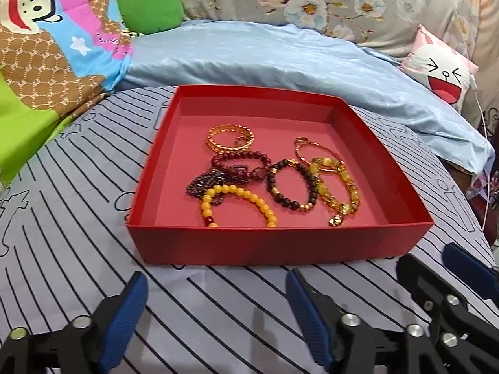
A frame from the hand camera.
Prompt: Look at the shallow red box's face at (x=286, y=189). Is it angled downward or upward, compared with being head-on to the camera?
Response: upward

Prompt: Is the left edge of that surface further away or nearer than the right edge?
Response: nearer

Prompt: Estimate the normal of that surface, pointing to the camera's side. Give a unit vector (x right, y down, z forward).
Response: [0.11, -0.72, -0.68]

